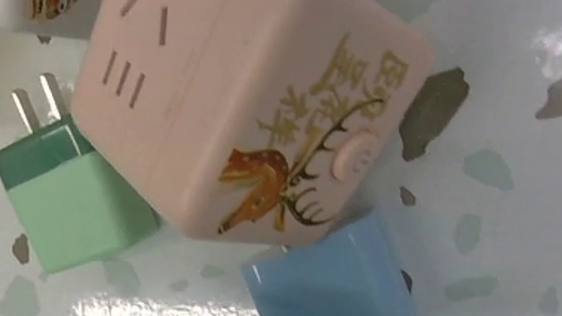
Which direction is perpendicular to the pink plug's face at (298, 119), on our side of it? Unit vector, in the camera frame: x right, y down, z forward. [0.59, 0.47, -0.66]
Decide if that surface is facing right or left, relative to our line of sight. Right
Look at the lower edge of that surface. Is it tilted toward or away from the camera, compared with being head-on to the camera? Away
